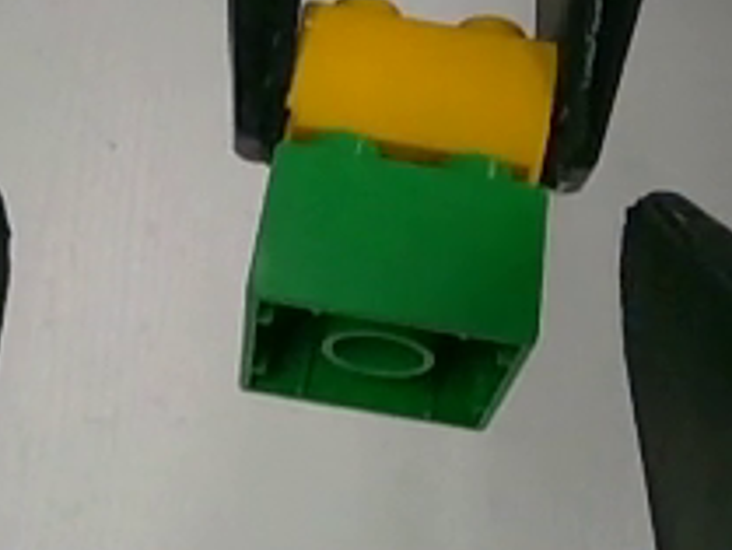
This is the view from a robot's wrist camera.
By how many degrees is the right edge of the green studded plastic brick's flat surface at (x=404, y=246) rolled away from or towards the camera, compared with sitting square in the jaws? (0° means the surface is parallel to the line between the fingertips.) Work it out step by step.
Normal (right, down, forward): (0.10, -0.36, -0.93)
Line between the fingertips: (1.00, 0.00, 0.01)
Result: away by 6 degrees
